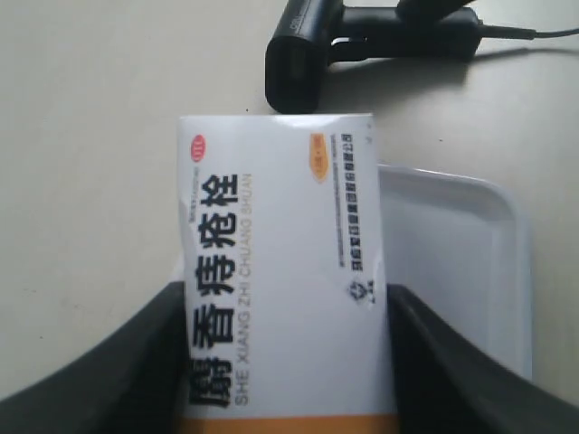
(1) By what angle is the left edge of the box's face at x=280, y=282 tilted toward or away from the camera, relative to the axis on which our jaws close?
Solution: toward the camera by 2 degrees
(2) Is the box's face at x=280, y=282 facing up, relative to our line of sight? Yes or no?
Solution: yes
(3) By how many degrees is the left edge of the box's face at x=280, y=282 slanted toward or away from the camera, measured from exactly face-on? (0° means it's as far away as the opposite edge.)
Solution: toward the camera by 1 degree
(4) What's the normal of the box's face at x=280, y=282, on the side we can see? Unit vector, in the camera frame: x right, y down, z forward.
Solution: [0.04, -0.33, -0.94]
